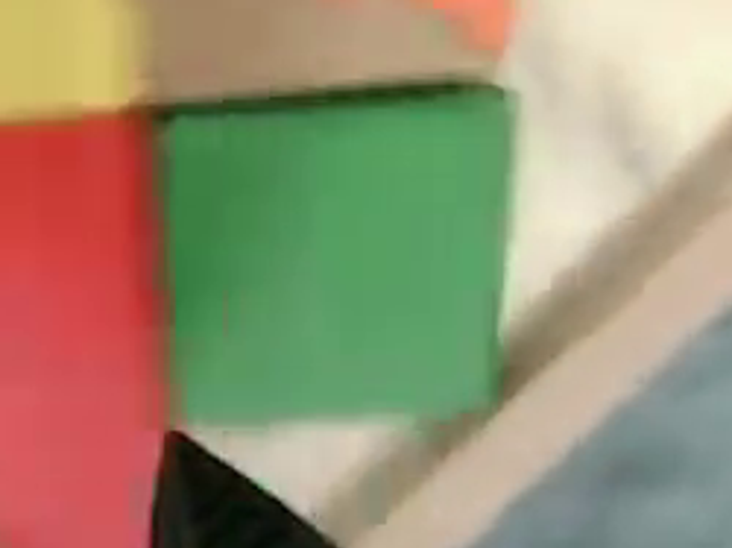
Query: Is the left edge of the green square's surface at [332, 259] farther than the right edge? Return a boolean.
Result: false
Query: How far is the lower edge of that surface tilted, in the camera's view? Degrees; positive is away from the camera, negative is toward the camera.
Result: 22
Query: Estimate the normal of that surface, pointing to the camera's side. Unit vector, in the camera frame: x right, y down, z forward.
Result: (0.19, 0.39, -0.90)
